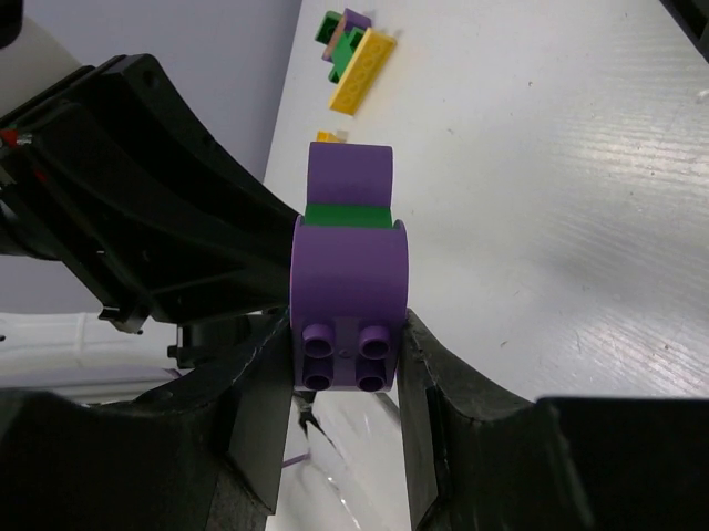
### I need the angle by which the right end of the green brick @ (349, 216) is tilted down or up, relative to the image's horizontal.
Down by 3 degrees

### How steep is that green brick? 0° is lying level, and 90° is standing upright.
61 degrees

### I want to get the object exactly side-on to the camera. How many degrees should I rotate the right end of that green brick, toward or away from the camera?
Turn it toward the camera by 1 degree

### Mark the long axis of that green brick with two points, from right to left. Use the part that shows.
(393, 218) and (305, 213)

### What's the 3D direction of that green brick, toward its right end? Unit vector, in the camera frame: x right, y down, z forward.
[1.00, 0.05, 0.04]

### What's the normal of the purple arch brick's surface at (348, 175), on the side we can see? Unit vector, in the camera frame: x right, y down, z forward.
[0.10, -0.18, -0.98]

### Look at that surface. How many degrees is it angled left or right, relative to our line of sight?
Right by 6 degrees

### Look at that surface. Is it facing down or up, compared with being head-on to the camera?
Up

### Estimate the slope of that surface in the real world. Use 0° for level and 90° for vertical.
64 degrees

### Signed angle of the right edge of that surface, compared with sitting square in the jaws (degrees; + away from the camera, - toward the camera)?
8

